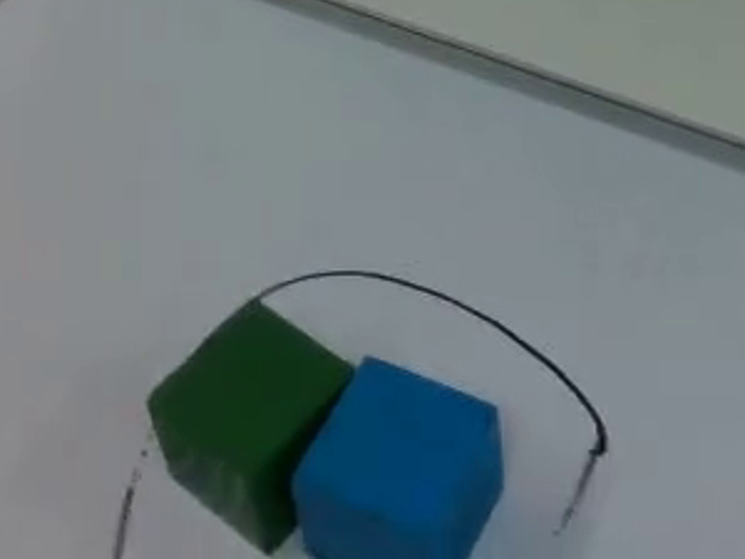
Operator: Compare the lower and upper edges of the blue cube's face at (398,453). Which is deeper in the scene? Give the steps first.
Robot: Normal (right, down, forward): (-0.07, -0.60, -0.80)
Result: the upper edge
